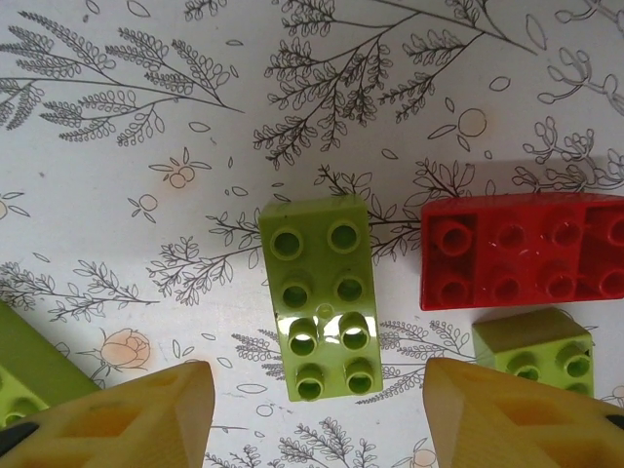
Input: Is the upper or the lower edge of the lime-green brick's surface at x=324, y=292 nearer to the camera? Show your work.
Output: Normal (right, down, forward): [0.00, 0.29, -0.96]
Result: The upper edge.
